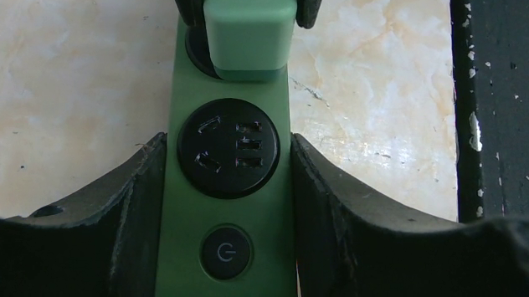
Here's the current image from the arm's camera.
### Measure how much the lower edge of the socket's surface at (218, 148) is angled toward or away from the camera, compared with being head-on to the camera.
Toward by 16 degrees.

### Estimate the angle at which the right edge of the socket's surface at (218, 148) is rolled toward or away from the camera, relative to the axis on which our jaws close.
Toward by 1 degree.

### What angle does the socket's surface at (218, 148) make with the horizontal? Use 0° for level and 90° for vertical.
2 degrees.

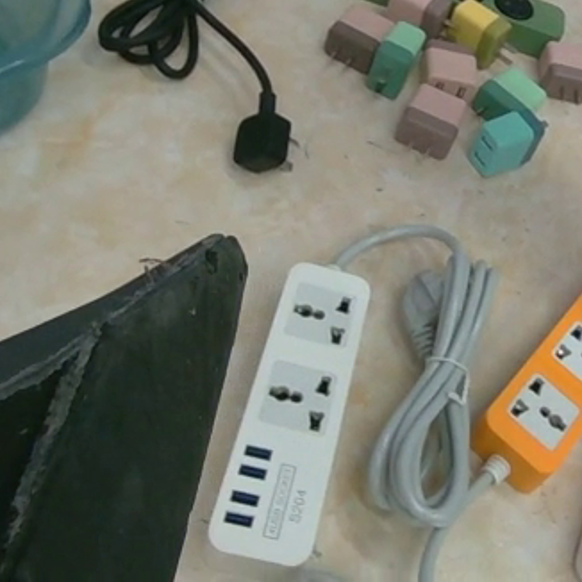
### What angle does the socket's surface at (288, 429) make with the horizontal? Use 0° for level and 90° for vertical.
1 degree.

